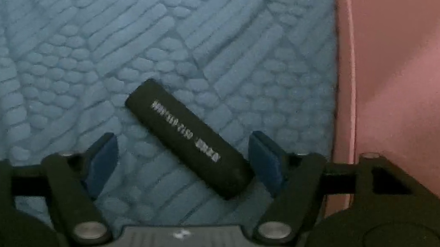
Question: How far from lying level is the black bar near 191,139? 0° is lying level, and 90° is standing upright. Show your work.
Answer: Ends: right 246,188; left 136,88
Axis, left to right (right, down, forward): [0.74, 0.65, -0.17]
Up: [0.04, -0.29, -0.96]
Result: 1 degree

